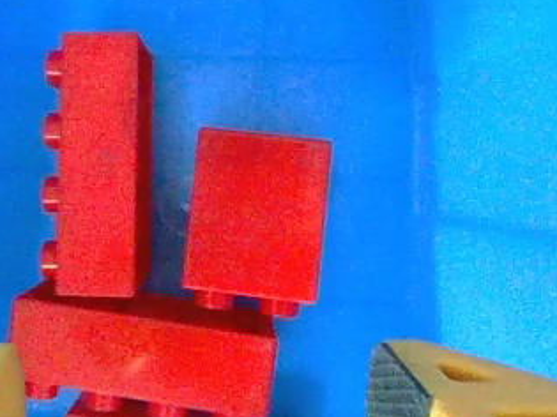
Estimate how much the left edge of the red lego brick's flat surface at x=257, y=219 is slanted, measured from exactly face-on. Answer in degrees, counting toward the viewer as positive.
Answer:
1
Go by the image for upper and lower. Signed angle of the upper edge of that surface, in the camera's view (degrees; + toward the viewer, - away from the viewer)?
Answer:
3
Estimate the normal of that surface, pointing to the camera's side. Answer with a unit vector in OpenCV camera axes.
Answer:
[0.05, 0.04, -1.00]
